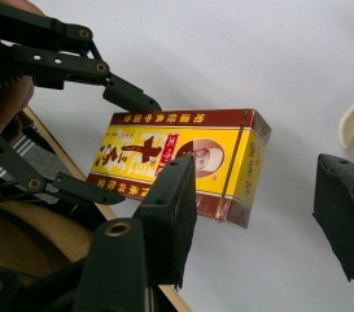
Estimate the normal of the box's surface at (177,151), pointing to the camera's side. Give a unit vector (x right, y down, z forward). [-0.60, -0.35, -0.72]
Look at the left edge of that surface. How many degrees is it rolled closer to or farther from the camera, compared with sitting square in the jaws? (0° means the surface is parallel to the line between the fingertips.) Farther by 27 deg.
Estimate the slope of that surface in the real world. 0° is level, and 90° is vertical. 11 deg.
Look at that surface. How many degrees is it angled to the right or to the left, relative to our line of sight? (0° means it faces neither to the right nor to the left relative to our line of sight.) Left by 40 deg.
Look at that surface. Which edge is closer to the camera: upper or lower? Lower.
